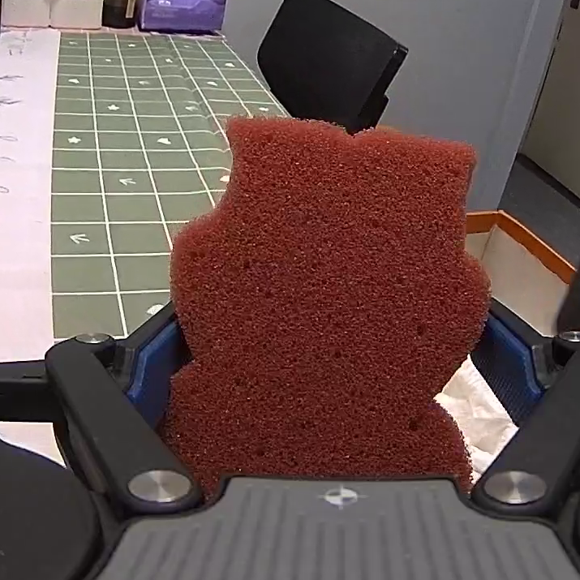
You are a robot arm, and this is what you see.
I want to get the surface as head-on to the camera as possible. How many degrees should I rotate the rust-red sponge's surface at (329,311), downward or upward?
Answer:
turn it 11 degrees upward
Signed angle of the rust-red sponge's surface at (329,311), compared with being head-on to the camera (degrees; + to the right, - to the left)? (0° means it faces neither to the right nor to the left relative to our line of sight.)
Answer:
4
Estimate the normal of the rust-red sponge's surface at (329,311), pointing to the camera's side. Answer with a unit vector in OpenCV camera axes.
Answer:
x=0.00, y=0.16, z=-0.99
